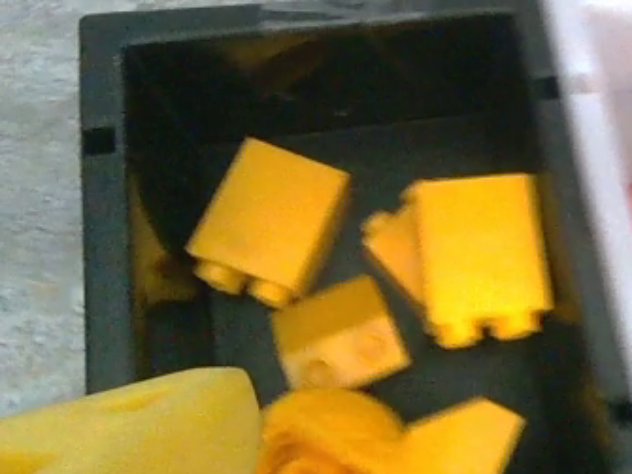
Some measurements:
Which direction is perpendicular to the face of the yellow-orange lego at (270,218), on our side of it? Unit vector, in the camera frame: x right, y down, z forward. [-0.08, -0.22, -0.97]
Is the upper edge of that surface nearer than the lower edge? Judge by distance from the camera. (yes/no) no
